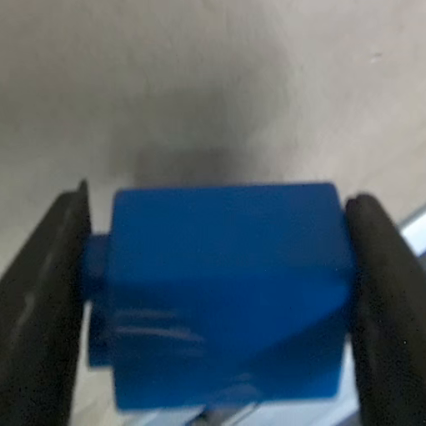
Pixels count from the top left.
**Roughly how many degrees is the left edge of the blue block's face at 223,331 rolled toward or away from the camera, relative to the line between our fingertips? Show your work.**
Normal (right, down, forward): [0.04, 0.65, -0.76]
Line between the fingertips: [1.00, 0.00, -0.01]
Result: toward the camera by 2 degrees

